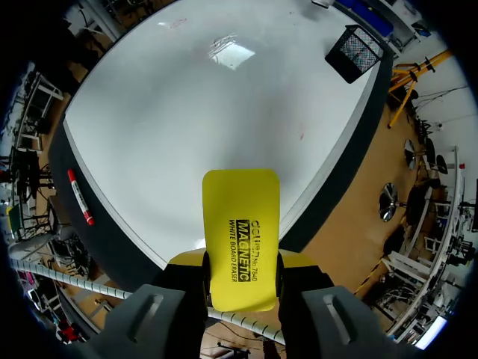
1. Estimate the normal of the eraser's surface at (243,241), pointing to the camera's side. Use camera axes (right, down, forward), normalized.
[-0.04, -0.09, -0.99]
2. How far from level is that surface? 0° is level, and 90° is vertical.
6°
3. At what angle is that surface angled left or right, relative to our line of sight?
0°
